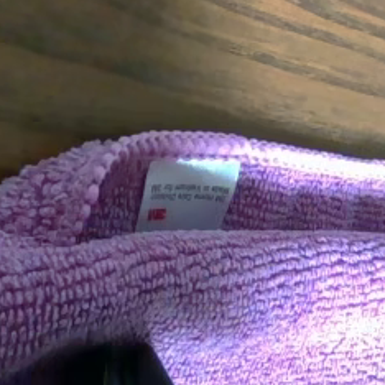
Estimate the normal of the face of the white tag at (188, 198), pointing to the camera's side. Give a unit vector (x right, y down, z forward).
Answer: [0.58, 0.30, -0.75]
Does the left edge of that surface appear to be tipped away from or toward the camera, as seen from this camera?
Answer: toward the camera
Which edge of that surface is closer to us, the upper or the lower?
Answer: the upper edge
